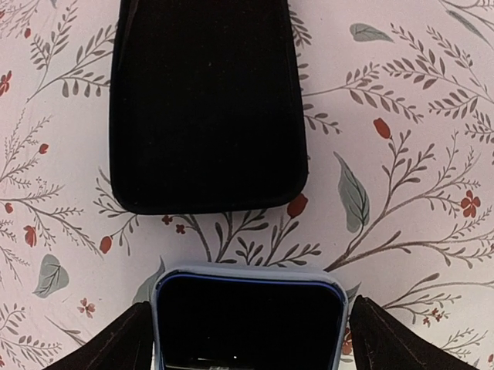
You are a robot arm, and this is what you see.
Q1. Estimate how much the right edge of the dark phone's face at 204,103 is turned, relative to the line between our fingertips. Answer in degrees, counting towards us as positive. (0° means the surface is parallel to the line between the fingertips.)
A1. 2

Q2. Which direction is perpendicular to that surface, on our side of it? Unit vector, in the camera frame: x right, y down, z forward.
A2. (-0.04, -0.03, -1.00)

